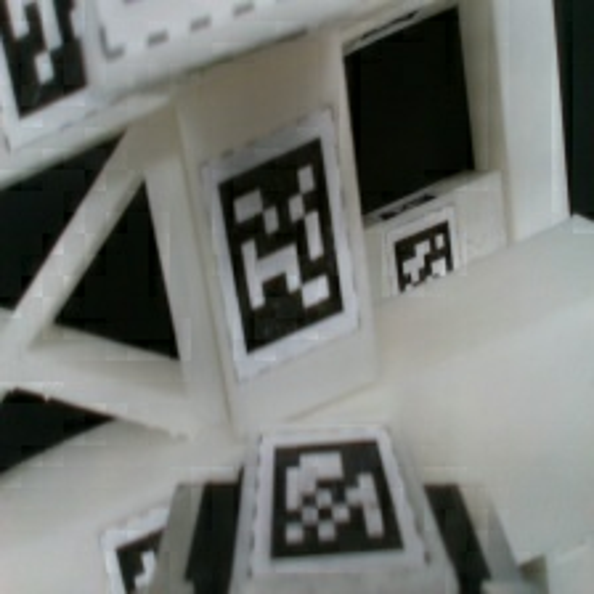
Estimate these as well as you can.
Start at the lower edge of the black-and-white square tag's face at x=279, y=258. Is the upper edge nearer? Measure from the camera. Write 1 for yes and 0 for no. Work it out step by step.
Normal (right, down, forward): x=0.01, y=0.23, z=-0.97
Result: 1

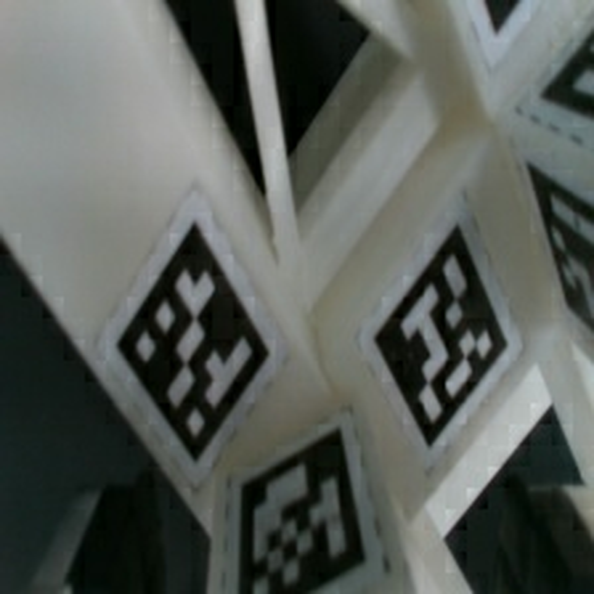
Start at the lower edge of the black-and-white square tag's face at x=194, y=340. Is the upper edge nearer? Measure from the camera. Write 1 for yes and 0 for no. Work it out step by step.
Normal (right, down, forward): x=0.09, y=0.34, z=-0.94
Result: 1

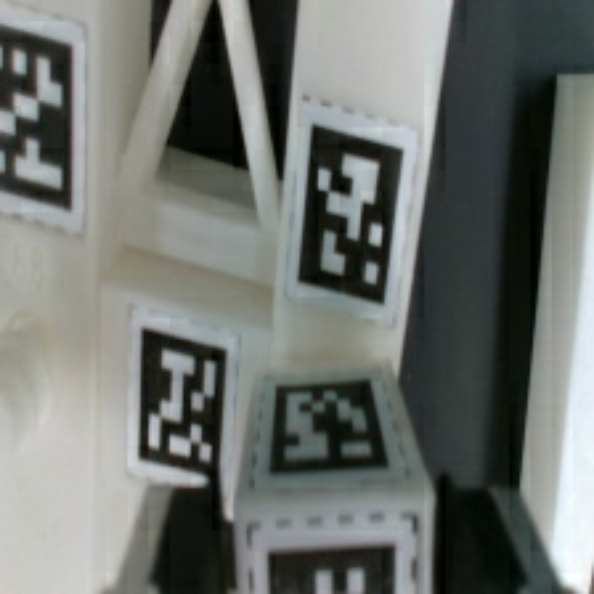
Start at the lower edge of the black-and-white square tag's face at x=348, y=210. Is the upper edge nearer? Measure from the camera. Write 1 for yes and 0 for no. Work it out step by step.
Normal (right, down, forward): x=-0.04, y=0.32, z=-0.95
Result: 1

